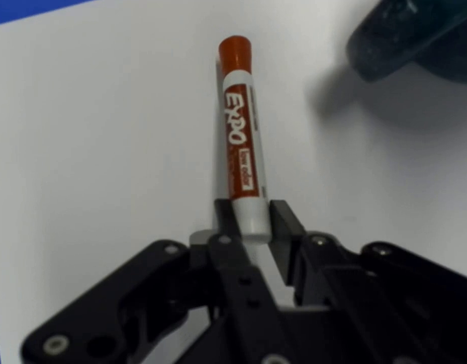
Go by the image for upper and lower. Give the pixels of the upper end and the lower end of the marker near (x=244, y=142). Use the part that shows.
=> (x=232, y=36) and (x=255, y=244)
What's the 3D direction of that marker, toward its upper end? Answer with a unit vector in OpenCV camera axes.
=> x=-0.08, y=-0.92, z=0.39
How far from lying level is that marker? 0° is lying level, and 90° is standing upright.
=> 22°
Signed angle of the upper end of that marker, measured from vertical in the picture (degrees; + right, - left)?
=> -6
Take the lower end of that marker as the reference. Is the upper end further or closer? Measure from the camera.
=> Further
